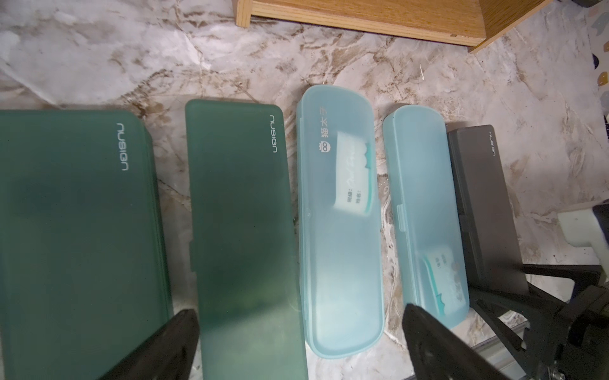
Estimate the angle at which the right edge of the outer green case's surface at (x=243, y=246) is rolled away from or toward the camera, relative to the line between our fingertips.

21° away.

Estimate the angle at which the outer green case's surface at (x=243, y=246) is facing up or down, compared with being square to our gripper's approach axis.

33° up.

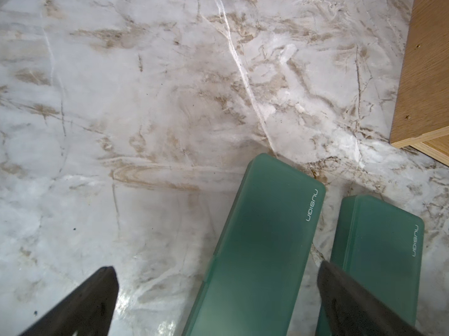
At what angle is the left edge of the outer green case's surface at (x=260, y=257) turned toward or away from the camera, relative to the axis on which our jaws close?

11° toward.

